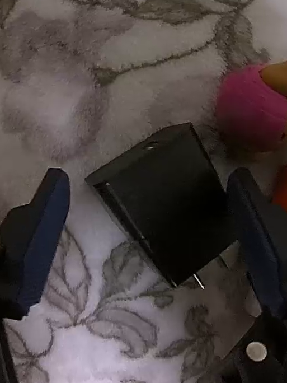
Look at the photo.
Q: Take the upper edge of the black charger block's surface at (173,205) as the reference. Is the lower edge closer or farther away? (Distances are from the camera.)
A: Farther away
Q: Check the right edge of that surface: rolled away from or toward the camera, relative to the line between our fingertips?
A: Away from the camera
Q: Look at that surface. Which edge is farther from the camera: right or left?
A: The right edge
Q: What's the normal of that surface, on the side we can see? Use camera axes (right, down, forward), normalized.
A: (0.27, 0.22, -0.94)
